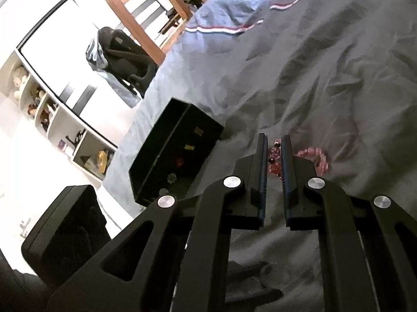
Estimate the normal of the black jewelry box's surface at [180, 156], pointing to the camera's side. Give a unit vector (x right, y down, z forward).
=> [0.38, 0.30, -0.87]
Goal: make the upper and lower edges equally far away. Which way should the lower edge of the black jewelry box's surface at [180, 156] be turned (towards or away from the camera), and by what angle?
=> Turn it 19° towards the camera.
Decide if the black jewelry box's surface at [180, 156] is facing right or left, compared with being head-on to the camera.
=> Right.
